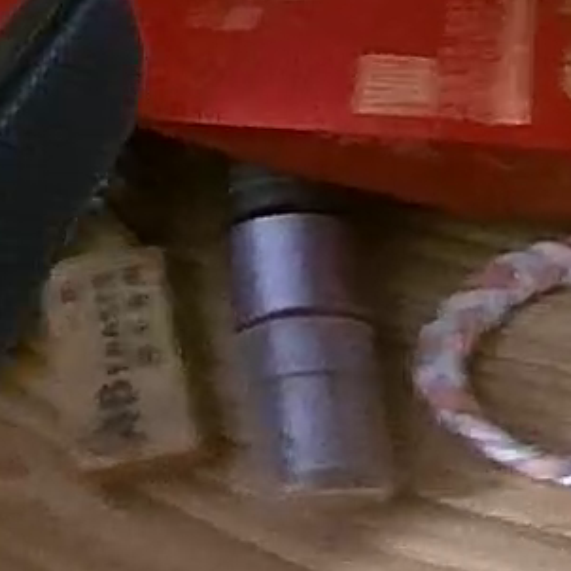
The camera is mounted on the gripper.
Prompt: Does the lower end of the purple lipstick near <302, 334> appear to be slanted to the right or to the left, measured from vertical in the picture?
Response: To the right

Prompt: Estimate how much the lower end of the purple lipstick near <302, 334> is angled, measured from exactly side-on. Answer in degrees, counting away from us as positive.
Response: -9

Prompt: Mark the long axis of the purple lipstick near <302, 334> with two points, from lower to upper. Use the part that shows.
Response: <335, 505> and <275, 161>

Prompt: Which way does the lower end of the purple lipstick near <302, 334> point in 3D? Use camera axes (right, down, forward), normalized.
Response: (0.12, 0.97, -0.19)

